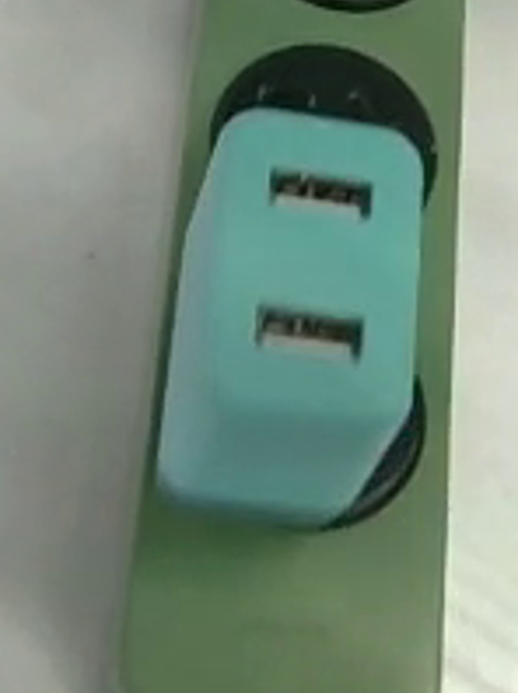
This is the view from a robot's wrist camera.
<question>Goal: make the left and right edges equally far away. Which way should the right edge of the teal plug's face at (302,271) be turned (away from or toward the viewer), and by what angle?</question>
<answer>turn it toward the viewer by 7 degrees</answer>
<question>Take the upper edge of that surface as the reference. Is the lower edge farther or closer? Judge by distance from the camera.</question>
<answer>closer</answer>
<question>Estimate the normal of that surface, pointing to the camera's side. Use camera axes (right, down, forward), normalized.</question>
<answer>(0.09, -0.32, -0.95)</answer>
